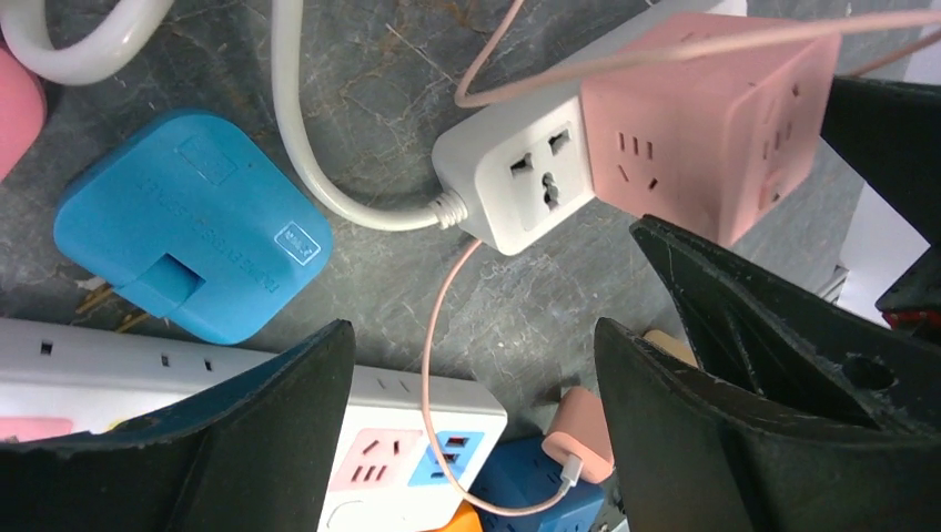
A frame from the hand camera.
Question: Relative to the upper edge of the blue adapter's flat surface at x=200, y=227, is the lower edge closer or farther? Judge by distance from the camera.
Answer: Farther

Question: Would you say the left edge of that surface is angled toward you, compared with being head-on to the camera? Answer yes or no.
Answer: Yes

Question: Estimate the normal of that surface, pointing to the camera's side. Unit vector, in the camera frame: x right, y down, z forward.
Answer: (0.57, 0.39, -0.72)

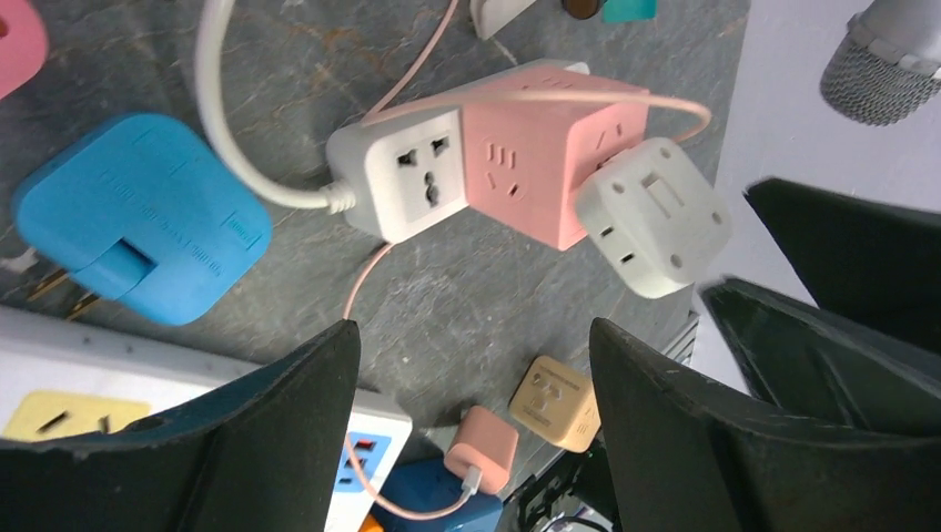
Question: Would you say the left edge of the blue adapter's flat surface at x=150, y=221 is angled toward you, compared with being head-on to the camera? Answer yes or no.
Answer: Yes

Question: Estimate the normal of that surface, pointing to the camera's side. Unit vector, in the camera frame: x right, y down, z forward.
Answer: (0.71, 0.29, -0.64)

